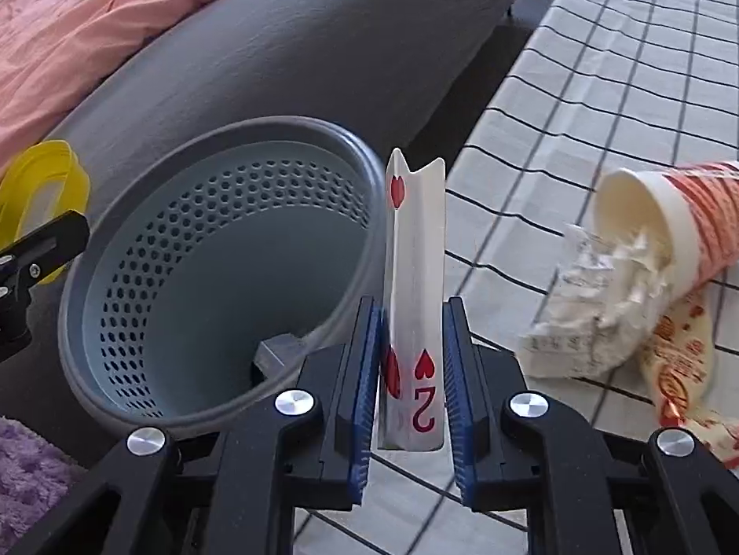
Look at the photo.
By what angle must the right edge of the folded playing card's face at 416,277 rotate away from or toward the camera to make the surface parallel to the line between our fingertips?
Turn it 2° toward the camera.
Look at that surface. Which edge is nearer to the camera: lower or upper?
Lower.
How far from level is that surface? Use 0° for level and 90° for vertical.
13°.
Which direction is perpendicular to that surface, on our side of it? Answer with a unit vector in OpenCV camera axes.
x=-0.03, y=-0.46, z=-0.89
